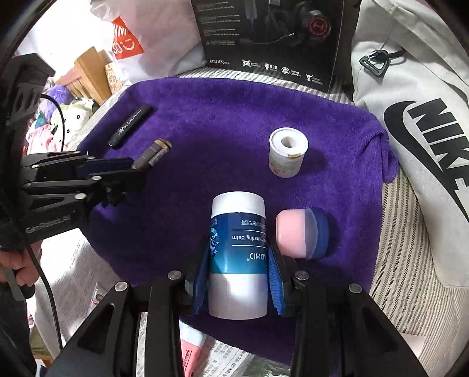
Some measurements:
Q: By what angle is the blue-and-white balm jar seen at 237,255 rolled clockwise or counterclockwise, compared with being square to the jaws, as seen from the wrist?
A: 0 degrees
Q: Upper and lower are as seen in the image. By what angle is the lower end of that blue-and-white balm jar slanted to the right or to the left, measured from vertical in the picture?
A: 1 degree to the left
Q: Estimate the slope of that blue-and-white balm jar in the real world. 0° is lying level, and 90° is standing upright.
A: 4 degrees
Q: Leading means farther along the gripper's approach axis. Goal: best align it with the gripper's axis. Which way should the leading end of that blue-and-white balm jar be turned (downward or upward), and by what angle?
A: turn it 54 degrees downward
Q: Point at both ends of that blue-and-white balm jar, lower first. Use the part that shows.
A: 236,319 and 237,191
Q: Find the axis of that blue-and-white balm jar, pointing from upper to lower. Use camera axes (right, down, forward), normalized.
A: x=-0.02, y=0.92, z=-0.40
